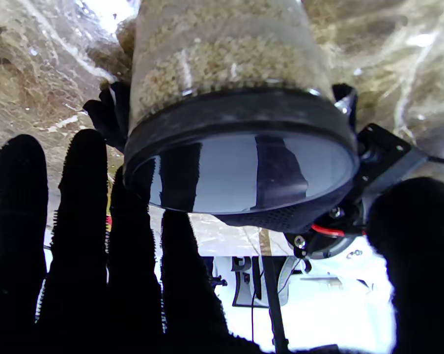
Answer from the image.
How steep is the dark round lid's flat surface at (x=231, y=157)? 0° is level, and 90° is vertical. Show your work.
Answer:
Normal (right, down, forward): (0.11, 0.87, -0.48)
Up: (0.08, 0.91, -0.41)
Result: 5°
